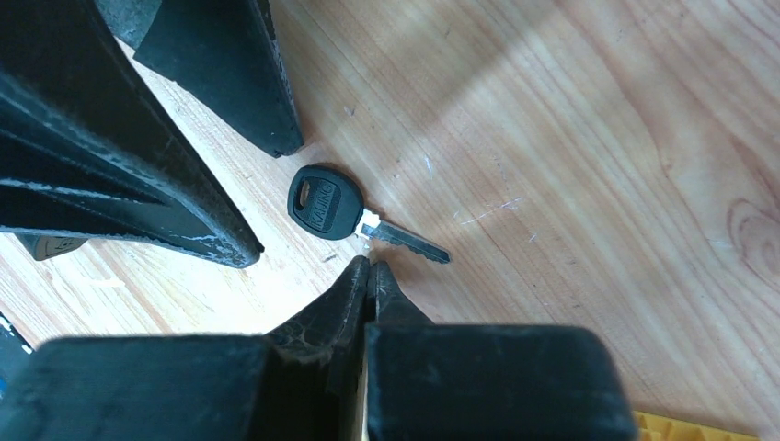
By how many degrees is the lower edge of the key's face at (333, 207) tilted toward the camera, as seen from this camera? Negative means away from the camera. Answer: -17
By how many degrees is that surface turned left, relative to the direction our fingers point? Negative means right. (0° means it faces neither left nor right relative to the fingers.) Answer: 15
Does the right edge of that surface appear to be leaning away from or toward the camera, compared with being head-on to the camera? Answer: toward
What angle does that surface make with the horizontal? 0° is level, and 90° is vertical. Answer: 6°
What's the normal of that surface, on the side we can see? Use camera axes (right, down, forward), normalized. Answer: (-0.23, 0.30, -0.93)
